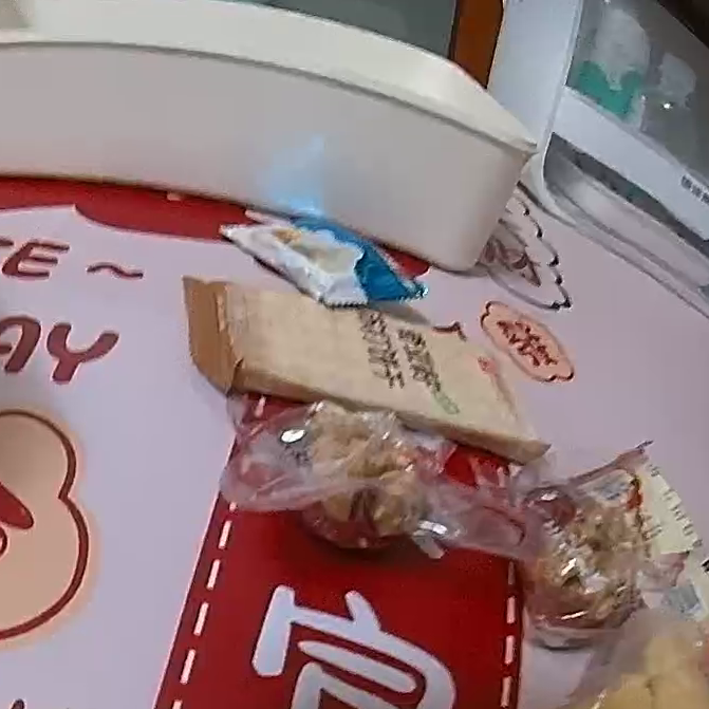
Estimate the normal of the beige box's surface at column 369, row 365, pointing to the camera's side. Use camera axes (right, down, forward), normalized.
[0.29, -0.79, -0.54]
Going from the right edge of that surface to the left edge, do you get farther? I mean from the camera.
no
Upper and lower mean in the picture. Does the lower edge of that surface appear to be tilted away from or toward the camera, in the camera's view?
toward
